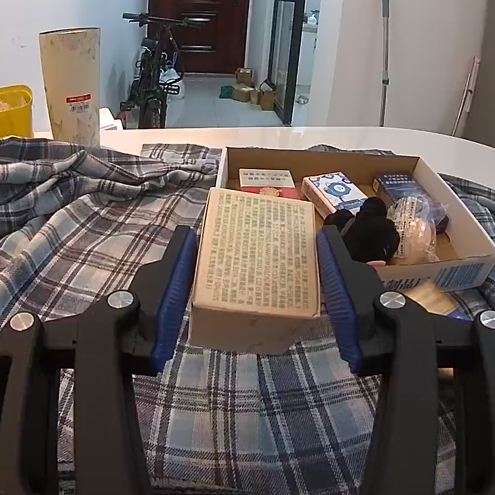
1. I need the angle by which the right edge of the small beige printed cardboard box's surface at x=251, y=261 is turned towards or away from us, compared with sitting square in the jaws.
9 degrees away from us
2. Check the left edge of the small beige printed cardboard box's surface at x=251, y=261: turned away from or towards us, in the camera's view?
towards us
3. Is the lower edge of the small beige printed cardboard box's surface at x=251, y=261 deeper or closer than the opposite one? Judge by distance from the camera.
closer
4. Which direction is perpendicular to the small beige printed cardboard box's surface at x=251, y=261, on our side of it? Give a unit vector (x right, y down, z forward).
[0.15, -0.53, -0.83]
